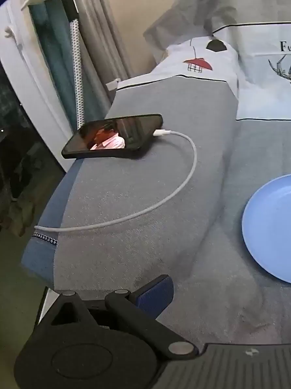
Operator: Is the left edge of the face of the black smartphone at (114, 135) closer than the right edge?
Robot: no
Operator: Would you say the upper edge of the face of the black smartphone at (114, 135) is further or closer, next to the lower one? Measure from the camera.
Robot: further
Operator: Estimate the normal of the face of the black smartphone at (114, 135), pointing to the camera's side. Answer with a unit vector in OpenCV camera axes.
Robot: [-0.37, -0.62, -0.70]
